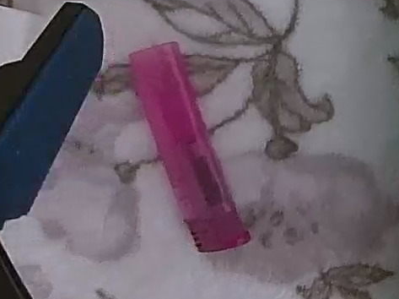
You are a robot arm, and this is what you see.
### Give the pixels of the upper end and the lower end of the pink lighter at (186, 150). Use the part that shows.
(151, 46) and (227, 251)

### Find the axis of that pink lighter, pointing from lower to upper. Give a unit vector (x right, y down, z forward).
[-0.32, -0.94, -0.12]

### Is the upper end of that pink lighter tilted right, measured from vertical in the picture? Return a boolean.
false

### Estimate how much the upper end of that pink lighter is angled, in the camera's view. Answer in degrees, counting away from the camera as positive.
-7

